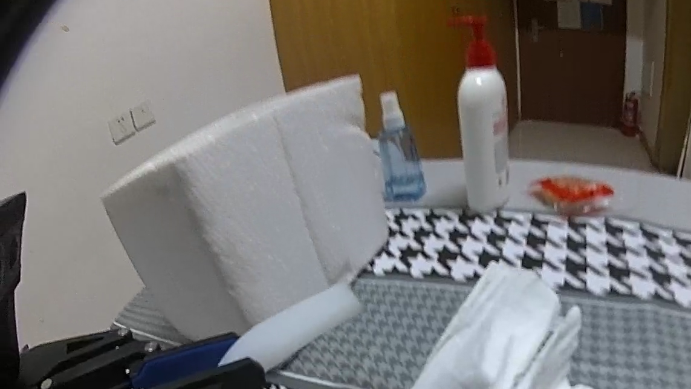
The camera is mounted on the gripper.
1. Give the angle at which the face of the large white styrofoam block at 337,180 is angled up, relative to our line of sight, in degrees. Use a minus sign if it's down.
2
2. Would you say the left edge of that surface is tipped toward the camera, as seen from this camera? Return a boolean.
true
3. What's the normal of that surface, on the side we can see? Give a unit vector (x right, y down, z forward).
x=0.79, y=0.00, z=-0.61
